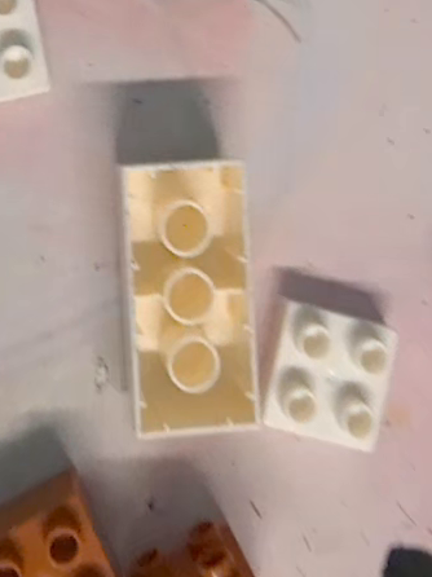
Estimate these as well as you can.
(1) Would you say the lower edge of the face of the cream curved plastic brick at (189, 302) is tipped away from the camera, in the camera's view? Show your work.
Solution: Normal (right, down, forward): [0.11, 0.18, -0.98]
Result: yep
